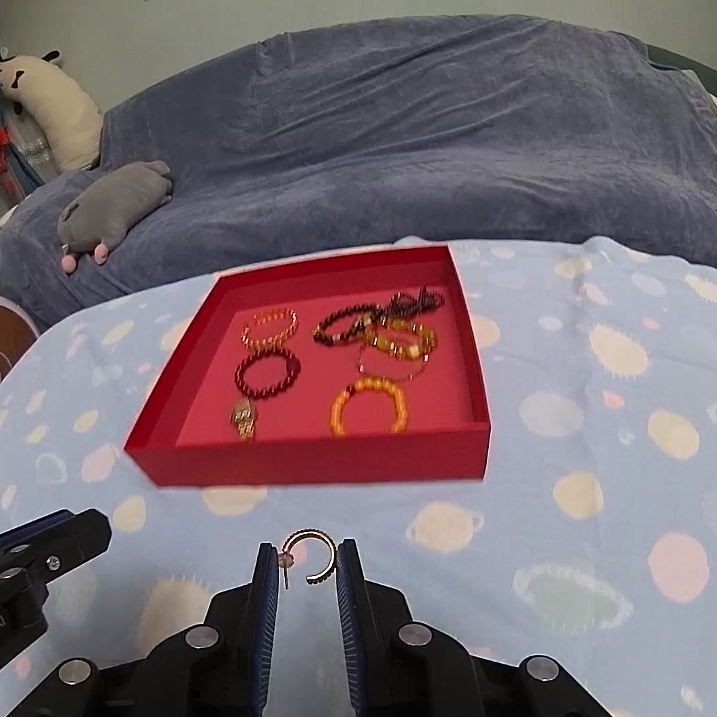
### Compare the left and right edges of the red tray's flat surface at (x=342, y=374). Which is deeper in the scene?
left

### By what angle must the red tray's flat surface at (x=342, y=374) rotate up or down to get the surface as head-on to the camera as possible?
turn it down by 49°

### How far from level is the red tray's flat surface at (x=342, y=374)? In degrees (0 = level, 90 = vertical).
0°

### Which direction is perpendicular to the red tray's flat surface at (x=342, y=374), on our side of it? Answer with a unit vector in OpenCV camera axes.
[-0.17, -0.76, -0.62]

